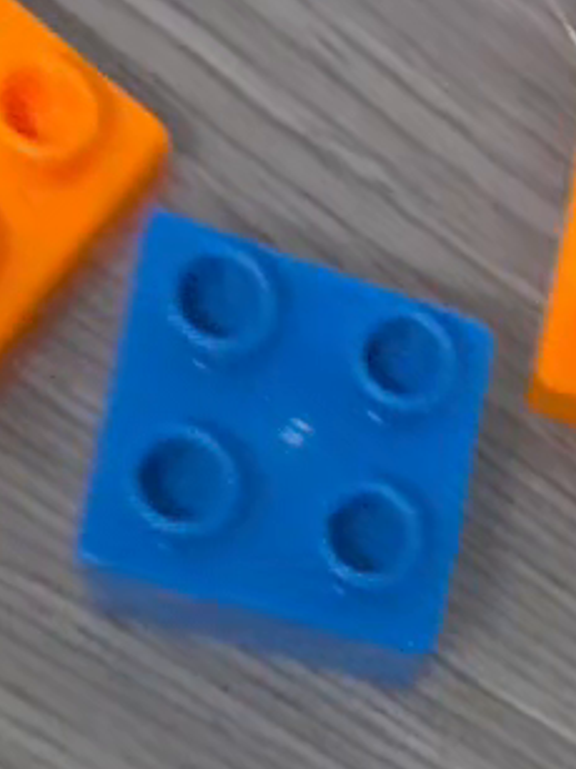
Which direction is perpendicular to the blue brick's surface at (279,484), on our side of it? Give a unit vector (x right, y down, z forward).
[0.06, -0.32, -0.95]
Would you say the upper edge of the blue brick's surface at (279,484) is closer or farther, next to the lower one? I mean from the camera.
Farther
